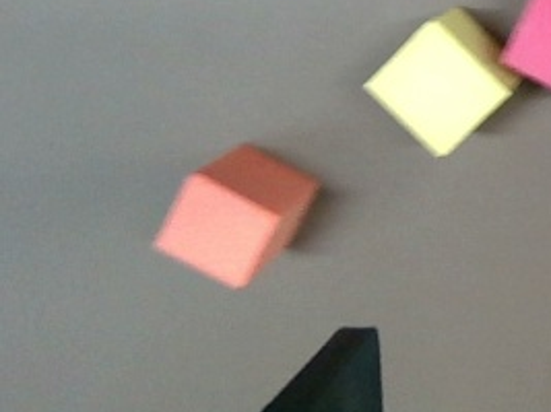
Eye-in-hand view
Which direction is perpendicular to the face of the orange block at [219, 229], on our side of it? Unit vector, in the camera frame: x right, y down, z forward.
x=-0.41, y=0.37, z=-0.83
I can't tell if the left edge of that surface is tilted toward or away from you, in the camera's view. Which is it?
away
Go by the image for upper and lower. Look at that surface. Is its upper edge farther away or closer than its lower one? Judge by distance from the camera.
closer
